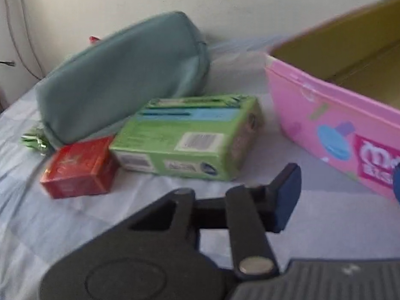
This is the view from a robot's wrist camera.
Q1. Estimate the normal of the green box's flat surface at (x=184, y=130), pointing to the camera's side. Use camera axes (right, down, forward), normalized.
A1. x=-0.38, y=-0.72, z=-0.58

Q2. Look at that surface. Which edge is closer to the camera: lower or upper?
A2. the lower edge

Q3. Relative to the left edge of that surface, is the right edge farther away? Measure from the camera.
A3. no

